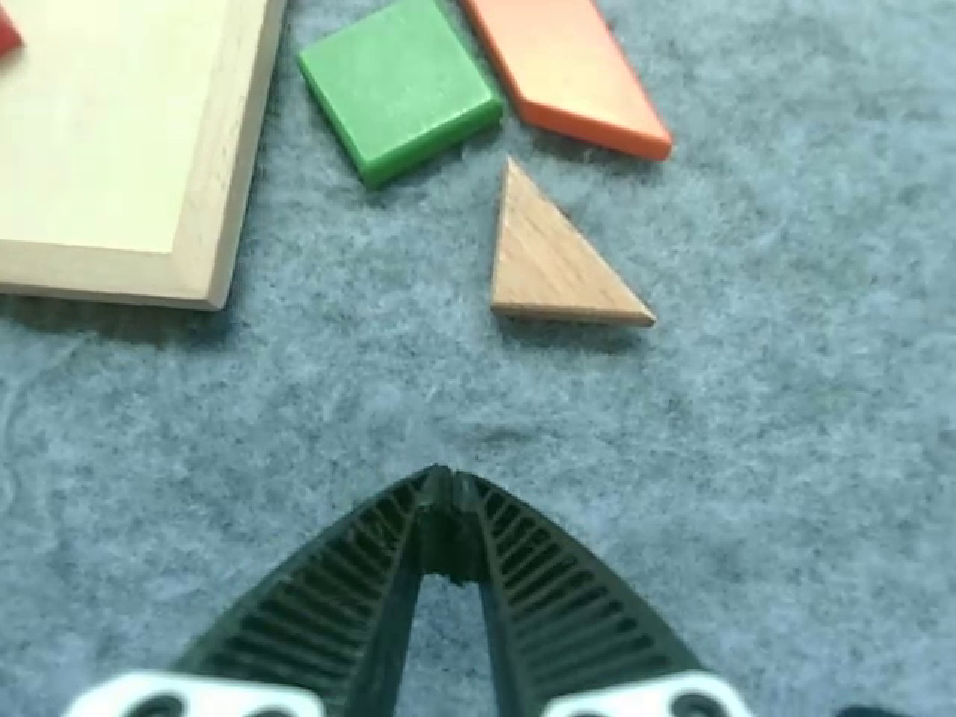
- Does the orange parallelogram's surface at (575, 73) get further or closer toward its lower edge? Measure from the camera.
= closer
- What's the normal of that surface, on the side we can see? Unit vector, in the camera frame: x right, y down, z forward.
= (-0.03, -0.23, -0.97)
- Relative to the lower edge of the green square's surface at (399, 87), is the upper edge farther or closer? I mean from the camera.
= farther
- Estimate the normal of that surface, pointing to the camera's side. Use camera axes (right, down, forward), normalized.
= (-0.04, -0.21, -0.98)
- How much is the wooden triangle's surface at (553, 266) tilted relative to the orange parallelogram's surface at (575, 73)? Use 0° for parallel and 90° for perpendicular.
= 1 degree
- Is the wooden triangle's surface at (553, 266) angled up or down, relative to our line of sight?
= up
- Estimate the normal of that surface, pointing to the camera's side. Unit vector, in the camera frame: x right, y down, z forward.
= (-0.04, -0.23, -0.97)
